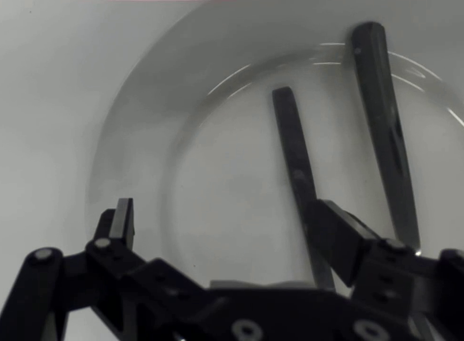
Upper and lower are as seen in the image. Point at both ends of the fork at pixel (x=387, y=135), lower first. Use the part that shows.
(x=412, y=250) and (x=362, y=23)
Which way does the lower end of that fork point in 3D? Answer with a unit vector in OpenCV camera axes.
[0.25, 0.96, 0.15]
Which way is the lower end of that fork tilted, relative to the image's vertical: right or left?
Right.
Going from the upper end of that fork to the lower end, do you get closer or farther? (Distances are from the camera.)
Farther.
